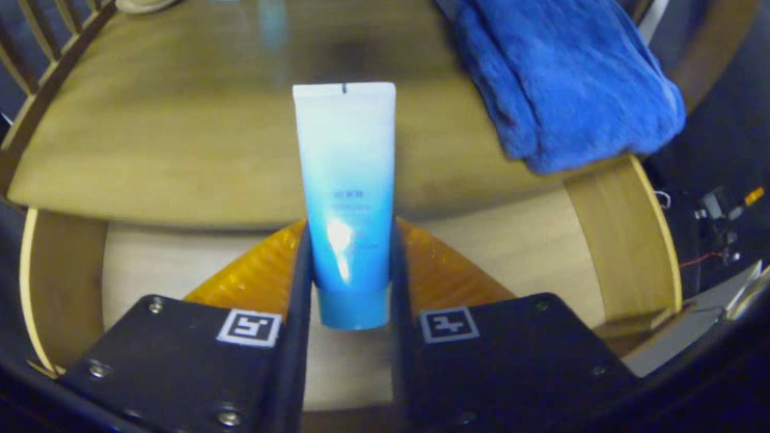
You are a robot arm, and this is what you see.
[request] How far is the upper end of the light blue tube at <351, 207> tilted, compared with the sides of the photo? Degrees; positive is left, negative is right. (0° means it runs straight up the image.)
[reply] 0
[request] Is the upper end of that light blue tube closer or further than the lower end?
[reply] Closer.
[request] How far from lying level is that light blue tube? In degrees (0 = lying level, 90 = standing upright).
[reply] 42 degrees.
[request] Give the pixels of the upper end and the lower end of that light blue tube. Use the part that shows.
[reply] <350, 82> and <352, 329>
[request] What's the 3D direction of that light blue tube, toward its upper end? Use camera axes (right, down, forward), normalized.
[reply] x=0.01, y=-0.93, z=-0.37
